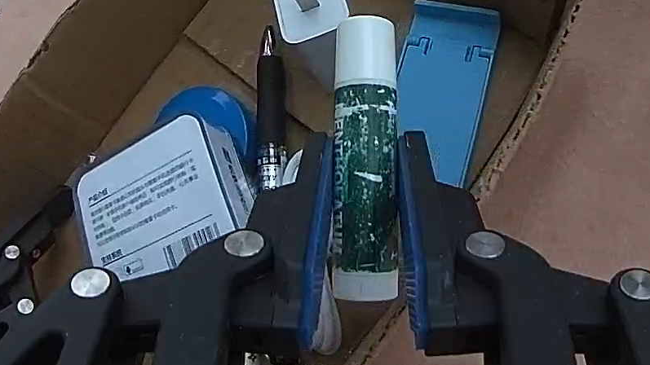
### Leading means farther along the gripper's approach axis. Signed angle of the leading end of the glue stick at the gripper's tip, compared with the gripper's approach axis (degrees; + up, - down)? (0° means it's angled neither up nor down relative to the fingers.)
49

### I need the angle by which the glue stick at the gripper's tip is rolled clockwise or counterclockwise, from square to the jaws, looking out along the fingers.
0 degrees

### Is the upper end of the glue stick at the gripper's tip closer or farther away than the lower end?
Farther away

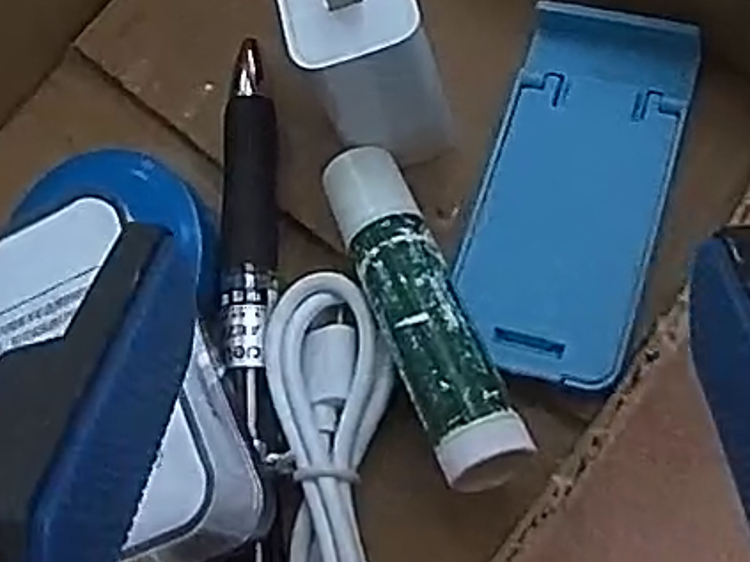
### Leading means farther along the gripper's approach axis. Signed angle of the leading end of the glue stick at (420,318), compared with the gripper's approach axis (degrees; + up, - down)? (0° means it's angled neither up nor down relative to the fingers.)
27

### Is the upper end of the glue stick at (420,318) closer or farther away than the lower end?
Farther away

